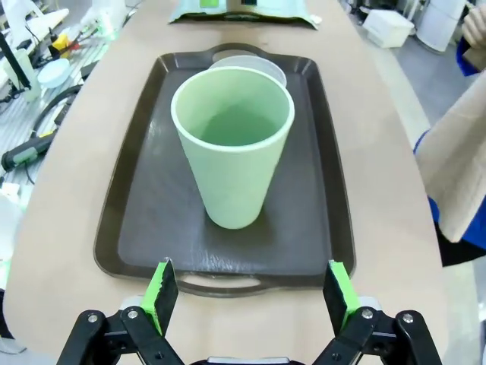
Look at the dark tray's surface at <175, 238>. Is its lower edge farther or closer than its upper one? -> closer
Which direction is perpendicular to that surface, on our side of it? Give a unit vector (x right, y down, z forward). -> (0.02, -0.52, -0.85)
